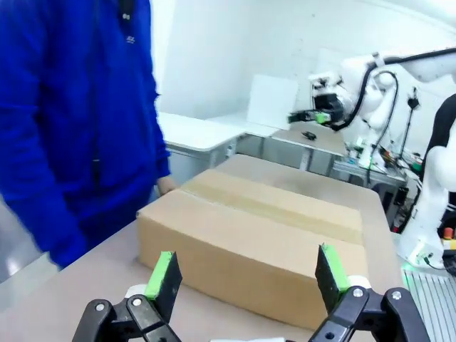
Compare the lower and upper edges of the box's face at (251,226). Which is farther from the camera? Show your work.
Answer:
Normal (right, down, forward): [0.12, -0.92, -0.36]
Result: the upper edge
